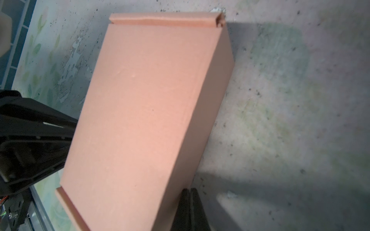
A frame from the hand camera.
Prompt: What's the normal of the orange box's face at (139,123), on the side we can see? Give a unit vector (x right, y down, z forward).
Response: x=-0.46, y=-0.17, z=-0.87

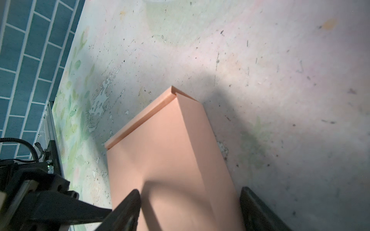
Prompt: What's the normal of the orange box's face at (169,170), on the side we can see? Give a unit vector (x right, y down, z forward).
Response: x=-0.55, y=-0.17, z=-0.82

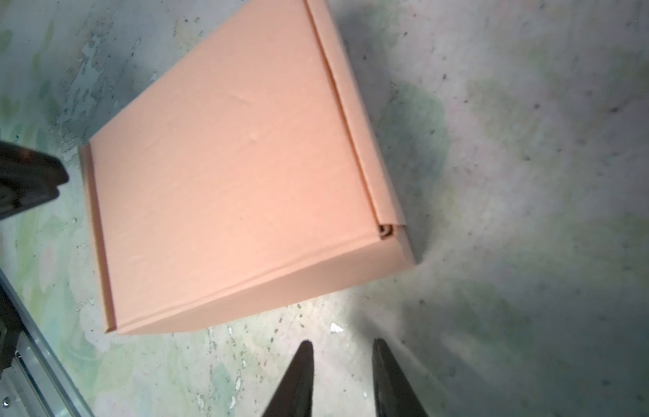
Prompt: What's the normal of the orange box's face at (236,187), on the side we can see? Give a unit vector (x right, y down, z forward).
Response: x=-0.42, y=-0.09, z=-0.90

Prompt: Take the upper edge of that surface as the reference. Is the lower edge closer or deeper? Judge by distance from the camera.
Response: Closer

